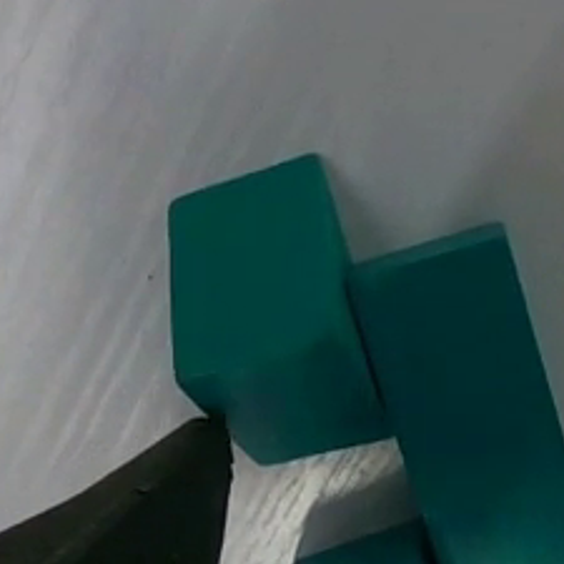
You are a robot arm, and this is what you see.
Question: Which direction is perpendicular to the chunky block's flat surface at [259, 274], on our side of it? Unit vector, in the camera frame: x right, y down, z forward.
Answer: x=-0.37, y=-0.50, z=-0.78

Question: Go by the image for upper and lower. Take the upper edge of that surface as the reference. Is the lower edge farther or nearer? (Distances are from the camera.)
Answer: nearer

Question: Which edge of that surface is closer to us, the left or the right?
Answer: the right edge

